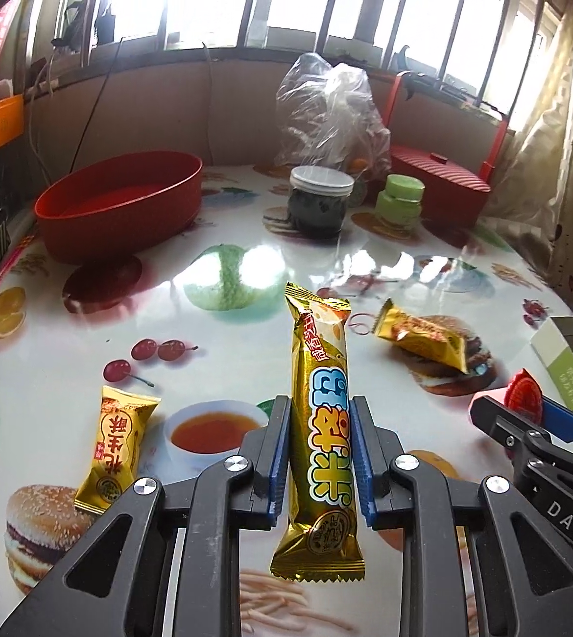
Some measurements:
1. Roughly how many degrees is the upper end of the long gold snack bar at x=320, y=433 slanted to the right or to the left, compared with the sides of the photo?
2 deg left
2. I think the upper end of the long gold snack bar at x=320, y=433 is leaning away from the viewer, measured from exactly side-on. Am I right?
Yep
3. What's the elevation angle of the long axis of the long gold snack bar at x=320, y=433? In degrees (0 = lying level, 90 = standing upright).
5 deg
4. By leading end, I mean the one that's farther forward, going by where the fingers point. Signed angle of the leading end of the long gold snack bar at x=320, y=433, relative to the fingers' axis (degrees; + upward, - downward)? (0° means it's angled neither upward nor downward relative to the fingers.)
37
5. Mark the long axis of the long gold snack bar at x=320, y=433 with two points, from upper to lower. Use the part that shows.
x=315, y=282 and x=325, y=581
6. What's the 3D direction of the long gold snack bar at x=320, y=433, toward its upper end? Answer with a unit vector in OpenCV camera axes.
x=0.04, y=-0.77, z=0.63
